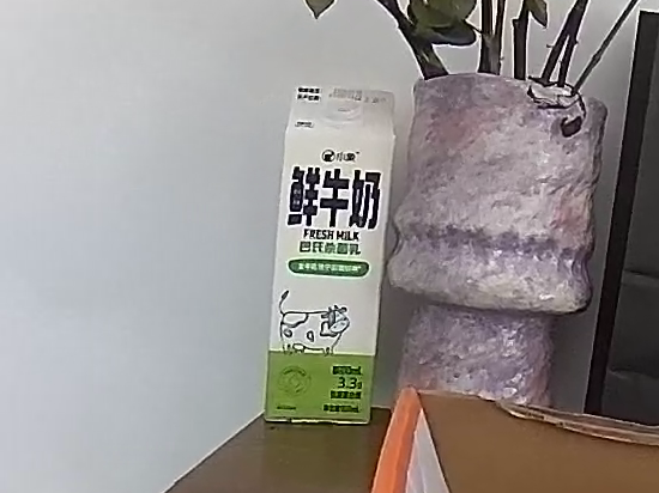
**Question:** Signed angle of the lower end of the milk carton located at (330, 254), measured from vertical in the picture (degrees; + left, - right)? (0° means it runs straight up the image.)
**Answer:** 6

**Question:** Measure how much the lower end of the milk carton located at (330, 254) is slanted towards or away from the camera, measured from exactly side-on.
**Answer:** Away by 2°.

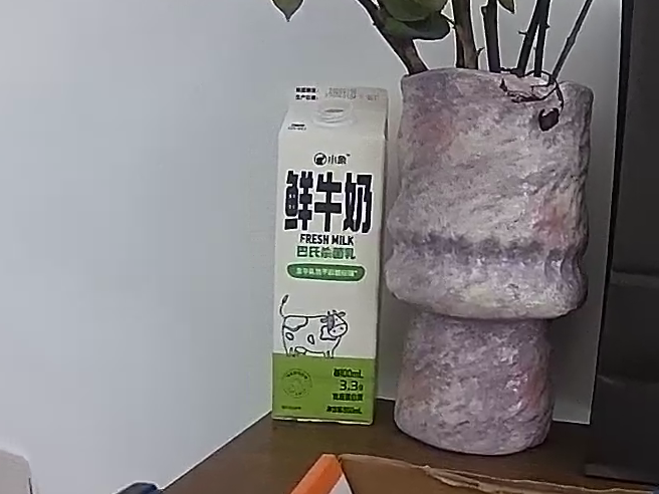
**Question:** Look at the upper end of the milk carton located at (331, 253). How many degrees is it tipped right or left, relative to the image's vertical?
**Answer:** Right by 3°.

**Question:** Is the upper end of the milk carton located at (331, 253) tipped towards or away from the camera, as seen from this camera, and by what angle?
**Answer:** Towards by 7°.

